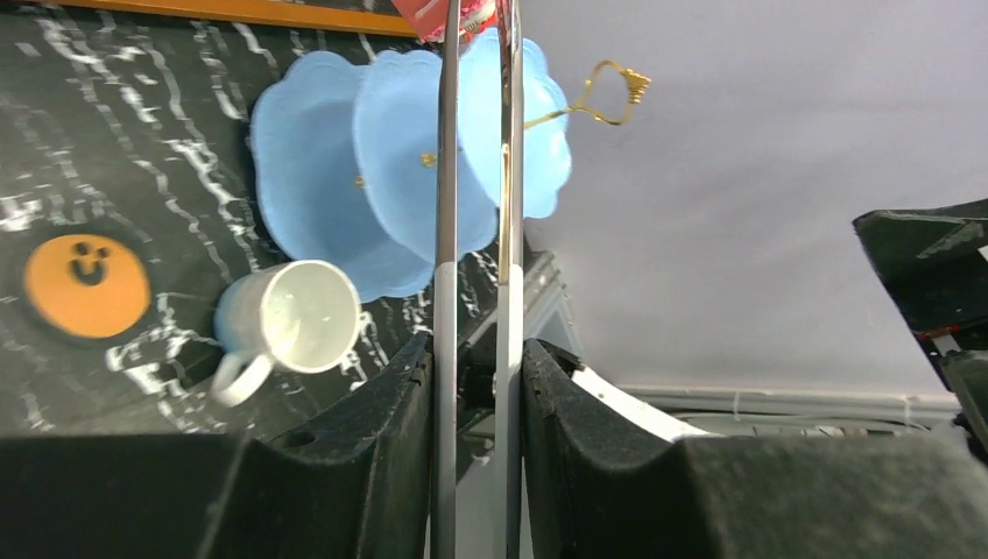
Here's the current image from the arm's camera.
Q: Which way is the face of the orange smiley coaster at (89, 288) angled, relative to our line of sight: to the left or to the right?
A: Right.
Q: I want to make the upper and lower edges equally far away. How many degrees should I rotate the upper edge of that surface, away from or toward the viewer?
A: Turn it 5° toward the viewer.
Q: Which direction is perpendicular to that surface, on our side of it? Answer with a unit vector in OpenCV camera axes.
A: x=0.79, y=-0.10, z=-0.61
